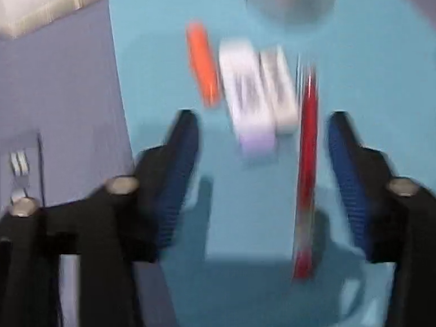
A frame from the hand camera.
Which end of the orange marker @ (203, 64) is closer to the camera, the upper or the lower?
lower
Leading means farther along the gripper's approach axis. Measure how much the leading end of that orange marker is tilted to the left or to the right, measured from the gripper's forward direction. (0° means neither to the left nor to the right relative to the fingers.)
20° left
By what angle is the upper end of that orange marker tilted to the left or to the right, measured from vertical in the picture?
14° left
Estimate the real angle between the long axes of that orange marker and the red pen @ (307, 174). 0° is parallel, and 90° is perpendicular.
23°
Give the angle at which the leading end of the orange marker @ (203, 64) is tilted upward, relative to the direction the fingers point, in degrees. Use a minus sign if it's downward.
31
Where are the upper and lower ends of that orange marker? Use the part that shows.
(193, 22) and (214, 106)
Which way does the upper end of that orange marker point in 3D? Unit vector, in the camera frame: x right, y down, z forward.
[-0.23, -0.89, 0.39]
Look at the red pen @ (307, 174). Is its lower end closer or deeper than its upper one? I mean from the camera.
closer
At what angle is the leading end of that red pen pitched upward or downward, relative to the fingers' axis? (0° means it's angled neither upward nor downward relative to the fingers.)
31° up
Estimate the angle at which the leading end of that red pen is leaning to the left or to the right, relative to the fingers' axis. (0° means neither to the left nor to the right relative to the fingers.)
6° right
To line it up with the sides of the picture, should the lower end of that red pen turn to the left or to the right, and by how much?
turn it 2° right
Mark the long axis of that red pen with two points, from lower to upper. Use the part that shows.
(301, 279) and (309, 66)
